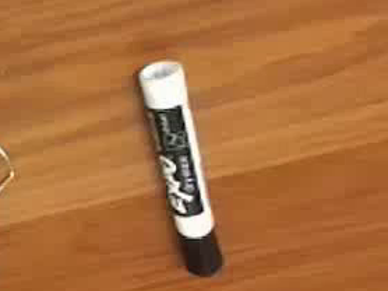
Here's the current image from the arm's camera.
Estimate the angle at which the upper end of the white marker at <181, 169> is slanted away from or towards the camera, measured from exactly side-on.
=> Towards by 38°
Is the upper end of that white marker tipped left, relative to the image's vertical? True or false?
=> True
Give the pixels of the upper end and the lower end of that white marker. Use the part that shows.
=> <157, 61> and <205, 277>
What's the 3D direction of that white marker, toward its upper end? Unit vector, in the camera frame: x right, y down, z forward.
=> (-0.17, -0.79, -0.59)
